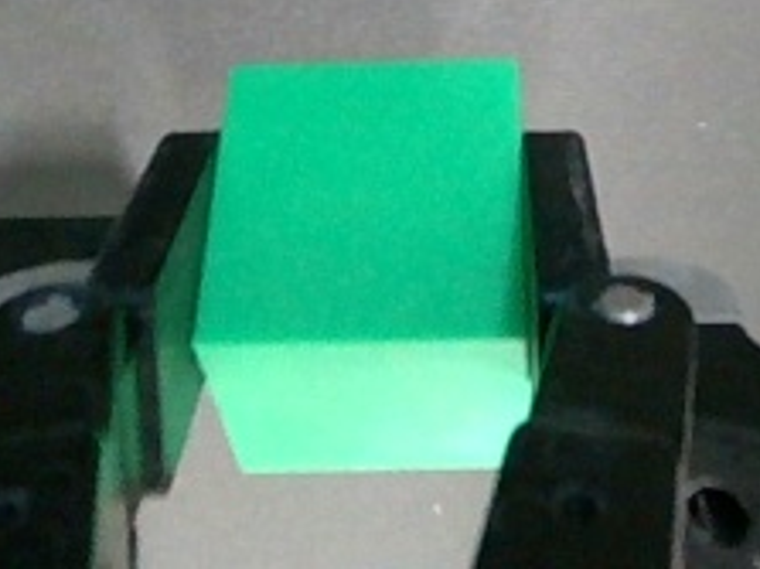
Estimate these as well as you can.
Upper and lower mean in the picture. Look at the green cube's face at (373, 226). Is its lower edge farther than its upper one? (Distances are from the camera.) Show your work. Normal (right, down, forward): x=-0.06, y=-0.49, z=-0.87
Result: no
